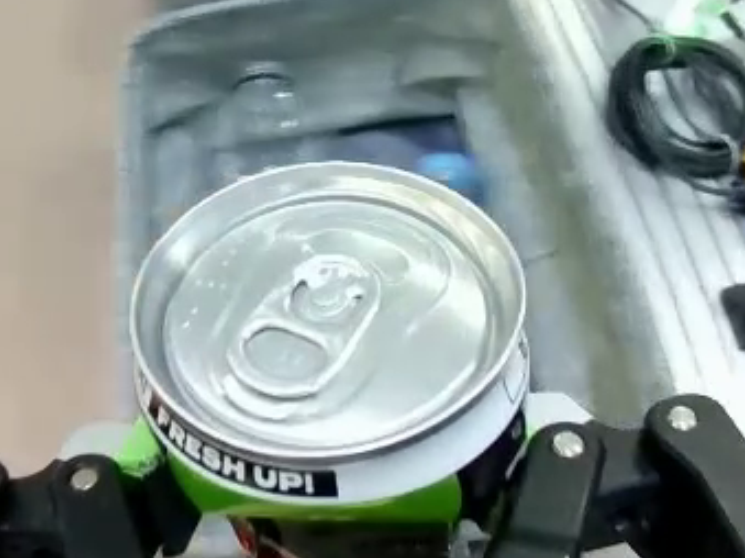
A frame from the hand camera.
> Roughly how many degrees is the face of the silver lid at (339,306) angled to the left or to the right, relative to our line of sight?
to the left by 3 degrees
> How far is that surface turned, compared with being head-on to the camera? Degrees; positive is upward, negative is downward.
31
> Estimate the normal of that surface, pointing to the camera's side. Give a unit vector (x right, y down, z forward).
(-0.01, -0.54, -0.84)
